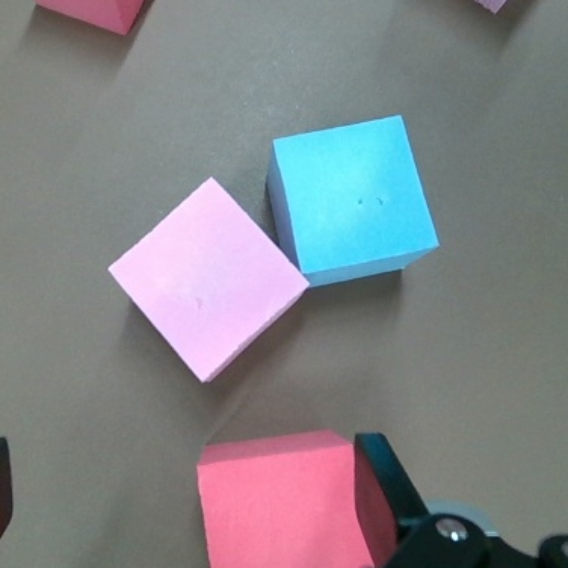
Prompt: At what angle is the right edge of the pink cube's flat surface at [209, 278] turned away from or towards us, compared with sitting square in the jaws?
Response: 3° towards

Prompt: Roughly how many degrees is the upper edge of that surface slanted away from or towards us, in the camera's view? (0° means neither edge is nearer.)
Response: 9° away

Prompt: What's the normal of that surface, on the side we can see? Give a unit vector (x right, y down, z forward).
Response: x=0.05, y=-0.14, z=-0.99

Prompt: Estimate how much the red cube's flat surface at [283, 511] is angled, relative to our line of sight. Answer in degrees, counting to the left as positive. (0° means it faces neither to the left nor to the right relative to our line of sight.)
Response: -3

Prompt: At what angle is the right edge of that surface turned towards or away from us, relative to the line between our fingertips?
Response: 3° towards

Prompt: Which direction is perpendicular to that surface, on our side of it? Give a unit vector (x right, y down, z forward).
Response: x=0.06, y=-0.15, z=-0.99

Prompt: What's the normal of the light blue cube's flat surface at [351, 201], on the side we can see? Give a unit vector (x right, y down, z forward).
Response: x=0.05, y=-0.12, z=-0.99

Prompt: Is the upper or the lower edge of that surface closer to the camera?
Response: lower

